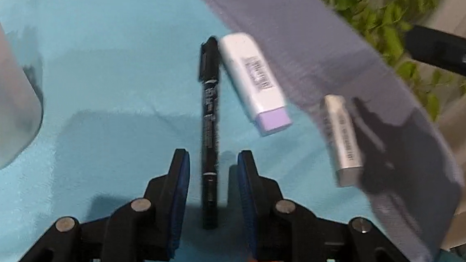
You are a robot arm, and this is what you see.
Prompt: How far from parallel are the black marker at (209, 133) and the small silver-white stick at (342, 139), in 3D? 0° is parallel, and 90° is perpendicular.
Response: 5°

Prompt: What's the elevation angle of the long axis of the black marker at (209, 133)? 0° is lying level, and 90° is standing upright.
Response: 0°

